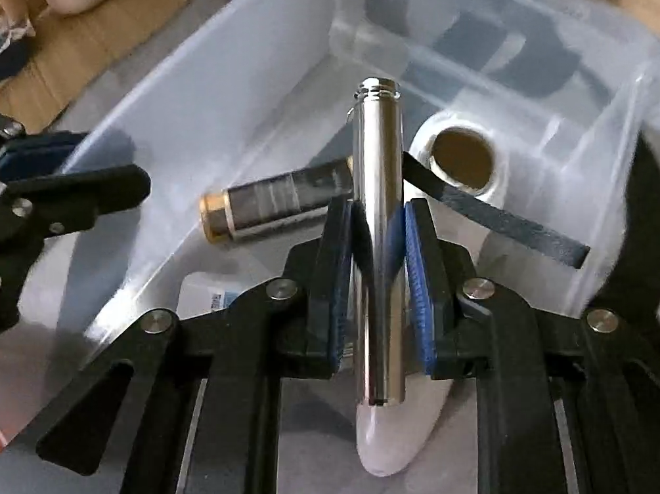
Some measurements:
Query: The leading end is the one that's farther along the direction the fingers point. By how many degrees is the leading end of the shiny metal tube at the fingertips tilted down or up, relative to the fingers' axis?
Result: 50° up
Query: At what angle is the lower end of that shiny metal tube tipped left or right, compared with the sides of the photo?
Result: 0°
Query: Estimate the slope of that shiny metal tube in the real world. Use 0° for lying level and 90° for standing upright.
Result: 10°
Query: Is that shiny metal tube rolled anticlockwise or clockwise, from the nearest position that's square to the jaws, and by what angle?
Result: 0°
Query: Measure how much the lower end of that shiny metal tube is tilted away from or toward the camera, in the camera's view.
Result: 8° toward
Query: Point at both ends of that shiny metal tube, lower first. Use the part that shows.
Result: (380, 405) and (378, 77)
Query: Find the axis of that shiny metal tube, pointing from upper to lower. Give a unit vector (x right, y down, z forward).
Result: [-0.03, 0.99, -0.11]
